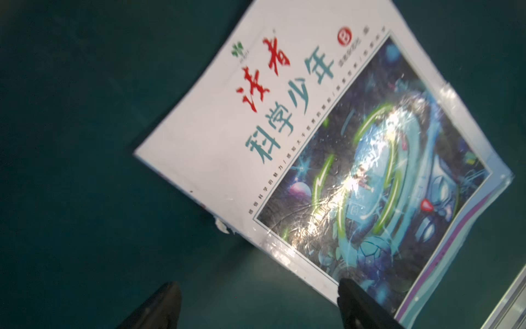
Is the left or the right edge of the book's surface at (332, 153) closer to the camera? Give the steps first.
Normal (right, down, forward): (0.21, 0.07, -0.97)
Result: left
